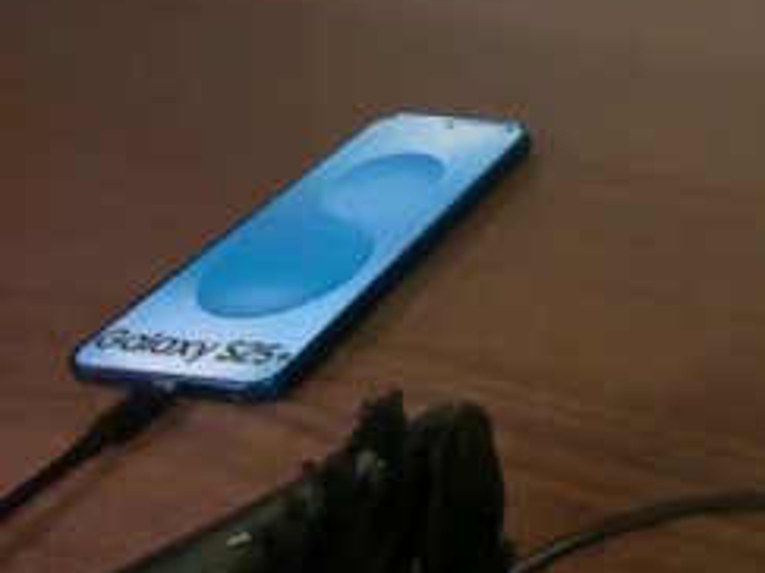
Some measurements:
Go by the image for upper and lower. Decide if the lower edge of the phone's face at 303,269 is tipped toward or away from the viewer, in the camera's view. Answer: Toward the viewer
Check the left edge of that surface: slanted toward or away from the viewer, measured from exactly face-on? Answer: Away from the viewer
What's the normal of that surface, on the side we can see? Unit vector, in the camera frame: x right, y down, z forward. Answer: (-0.28, -0.78, -0.56)
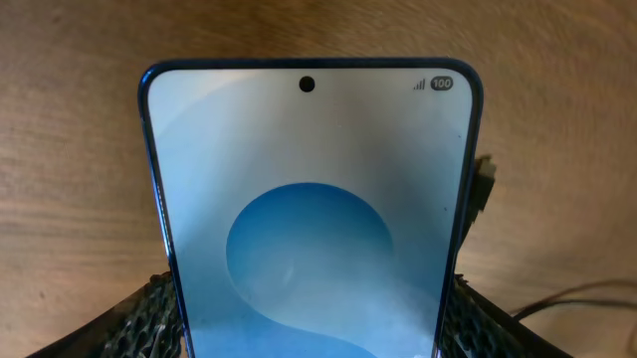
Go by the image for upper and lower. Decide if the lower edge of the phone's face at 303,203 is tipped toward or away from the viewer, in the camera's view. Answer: Away from the viewer
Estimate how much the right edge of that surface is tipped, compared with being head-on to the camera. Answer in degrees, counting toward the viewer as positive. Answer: 4
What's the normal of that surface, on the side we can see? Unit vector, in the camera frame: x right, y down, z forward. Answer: (-0.01, 0.31, -0.95)
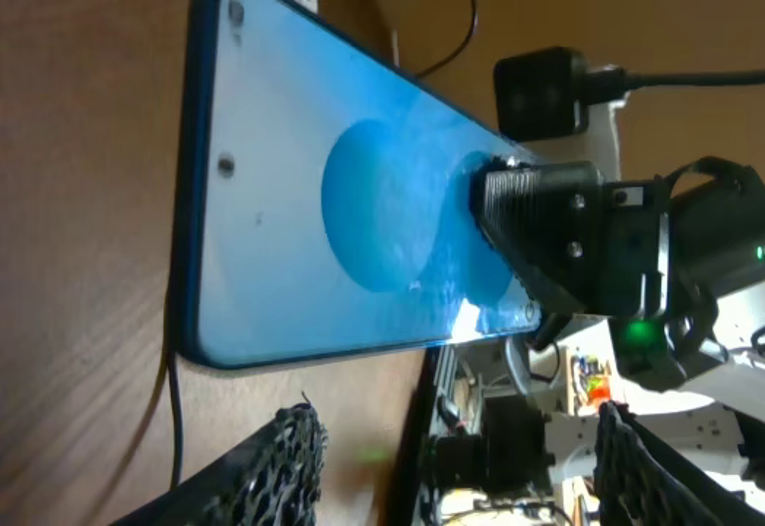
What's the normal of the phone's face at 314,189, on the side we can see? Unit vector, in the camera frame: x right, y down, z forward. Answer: (0.78, 0.02, -0.62)
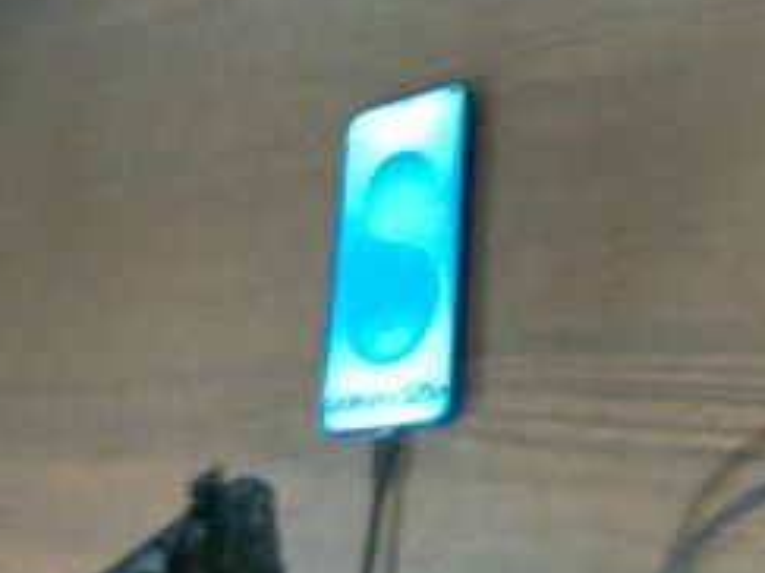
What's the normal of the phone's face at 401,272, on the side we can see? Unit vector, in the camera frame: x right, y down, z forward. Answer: (-0.66, -0.24, -0.71)
